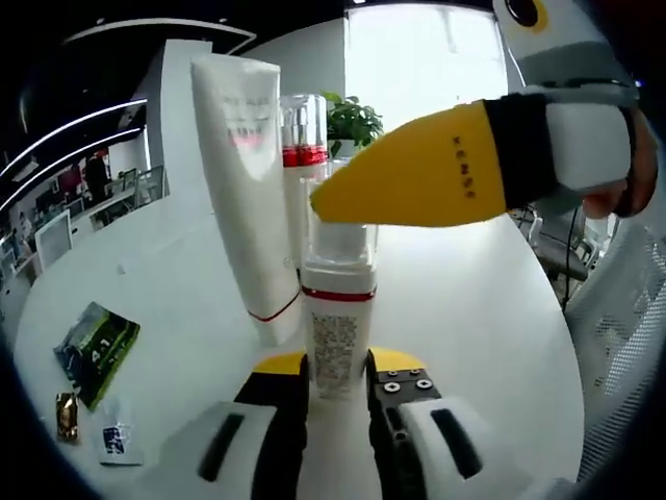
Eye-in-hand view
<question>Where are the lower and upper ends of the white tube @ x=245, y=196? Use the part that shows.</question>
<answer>x=284, y=341 and x=234, y=50</answer>
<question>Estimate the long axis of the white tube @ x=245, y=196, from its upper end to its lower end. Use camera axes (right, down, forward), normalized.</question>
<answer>(0.06, 0.88, 0.46)</answer>
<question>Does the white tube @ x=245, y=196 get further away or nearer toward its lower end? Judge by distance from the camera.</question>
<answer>Further away.</answer>
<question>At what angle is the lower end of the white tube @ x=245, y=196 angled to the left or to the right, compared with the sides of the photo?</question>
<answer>10 degrees right.</answer>
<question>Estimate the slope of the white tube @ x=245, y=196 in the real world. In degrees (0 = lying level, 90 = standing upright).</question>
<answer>87 degrees.</answer>
